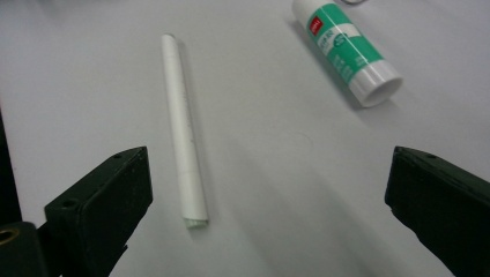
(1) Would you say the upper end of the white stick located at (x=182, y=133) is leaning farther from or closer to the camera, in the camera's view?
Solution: farther from the camera
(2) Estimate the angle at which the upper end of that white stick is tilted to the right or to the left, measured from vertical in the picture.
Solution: to the left by 9 degrees
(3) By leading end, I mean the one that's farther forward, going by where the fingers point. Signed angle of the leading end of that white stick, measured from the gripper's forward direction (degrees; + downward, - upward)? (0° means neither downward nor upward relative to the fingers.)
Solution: -42
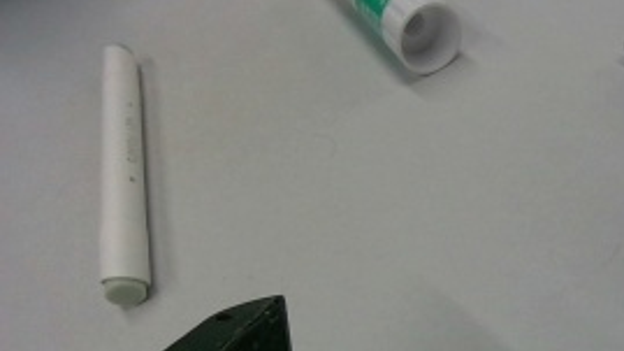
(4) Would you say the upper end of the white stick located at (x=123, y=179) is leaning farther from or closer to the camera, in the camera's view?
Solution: farther from the camera
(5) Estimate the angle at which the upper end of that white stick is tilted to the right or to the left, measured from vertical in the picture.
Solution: to the left by 1 degree
